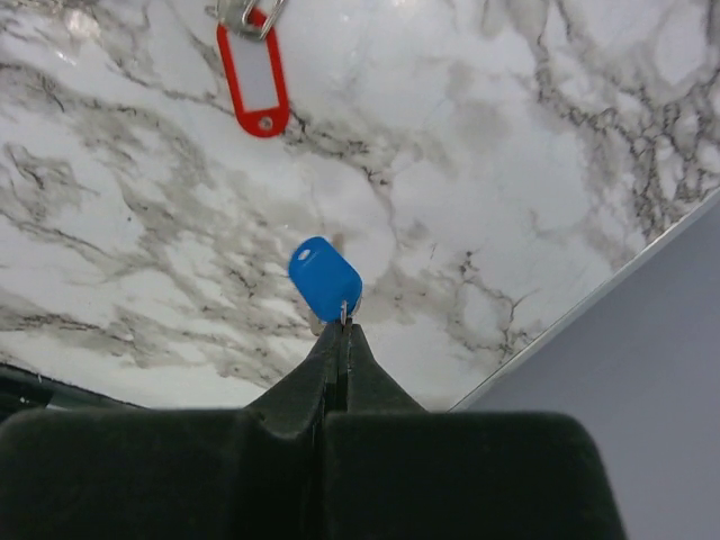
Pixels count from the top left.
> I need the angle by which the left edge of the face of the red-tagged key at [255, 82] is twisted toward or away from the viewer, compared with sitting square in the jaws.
toward by 10°
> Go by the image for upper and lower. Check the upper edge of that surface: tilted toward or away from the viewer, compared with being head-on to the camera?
toward
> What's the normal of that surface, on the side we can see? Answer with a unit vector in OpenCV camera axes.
x=0.18, y=0.55, z=-0.82
